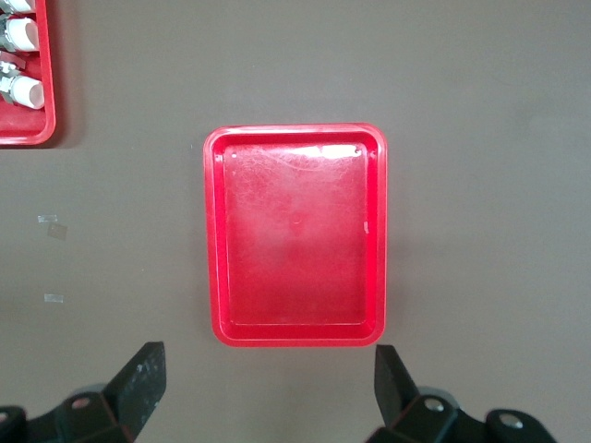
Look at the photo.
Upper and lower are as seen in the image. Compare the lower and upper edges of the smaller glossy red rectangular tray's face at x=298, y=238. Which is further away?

lower

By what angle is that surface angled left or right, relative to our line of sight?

2° left

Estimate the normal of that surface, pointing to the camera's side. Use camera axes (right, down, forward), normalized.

[-0.04, 0.11, -0.99]

